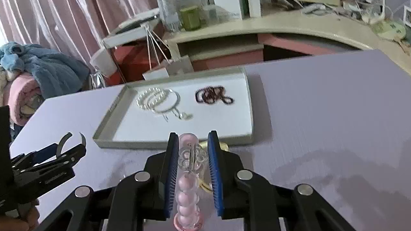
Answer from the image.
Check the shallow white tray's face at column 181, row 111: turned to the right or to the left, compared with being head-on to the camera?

To the left.

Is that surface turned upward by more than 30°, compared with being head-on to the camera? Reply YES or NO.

YES

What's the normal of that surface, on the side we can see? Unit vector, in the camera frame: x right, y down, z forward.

x=-0.21, y=-0.69, z=-0.69

